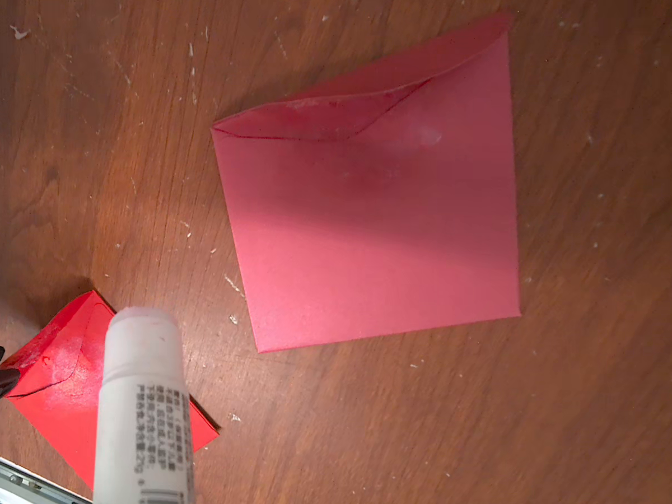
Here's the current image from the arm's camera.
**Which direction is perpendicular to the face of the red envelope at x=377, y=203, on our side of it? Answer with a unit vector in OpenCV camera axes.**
x=0.10, y=0.14, z=-0.99

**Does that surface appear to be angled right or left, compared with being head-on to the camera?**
right

